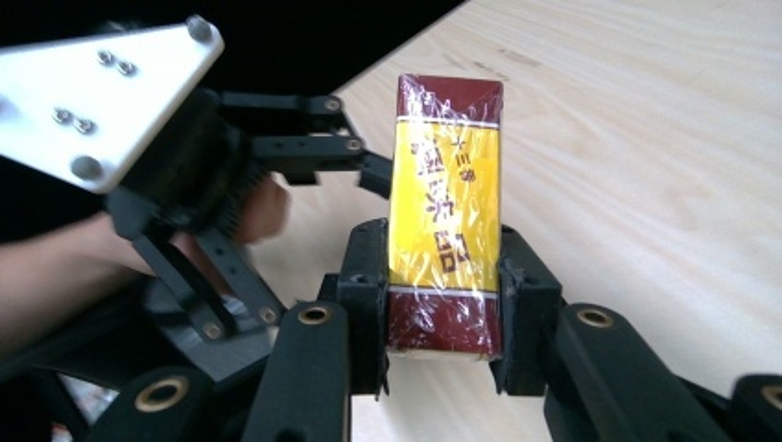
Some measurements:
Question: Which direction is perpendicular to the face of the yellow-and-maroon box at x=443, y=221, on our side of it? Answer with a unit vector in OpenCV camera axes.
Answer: [-0.04, -0.23, -0.97]

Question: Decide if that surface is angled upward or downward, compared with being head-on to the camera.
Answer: up

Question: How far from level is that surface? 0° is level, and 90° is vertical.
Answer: 34 degrees

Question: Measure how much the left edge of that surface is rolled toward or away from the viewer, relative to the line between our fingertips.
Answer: 3 degrees away

